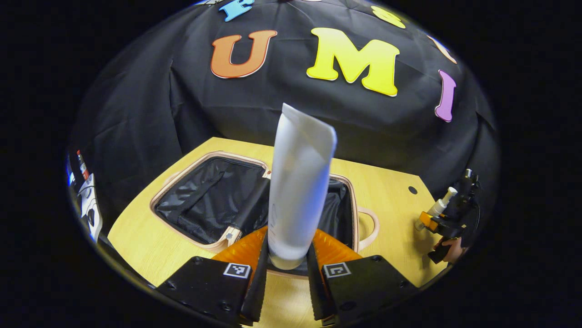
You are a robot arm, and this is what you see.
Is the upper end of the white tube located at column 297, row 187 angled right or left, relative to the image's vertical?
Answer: right
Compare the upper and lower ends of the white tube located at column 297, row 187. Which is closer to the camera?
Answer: upper
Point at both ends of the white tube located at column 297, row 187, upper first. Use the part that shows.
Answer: column 308, row 105 and column 284, row 269
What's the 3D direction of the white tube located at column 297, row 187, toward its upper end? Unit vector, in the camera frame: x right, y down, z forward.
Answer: x=0.10, y=-0.96, z=-0.24
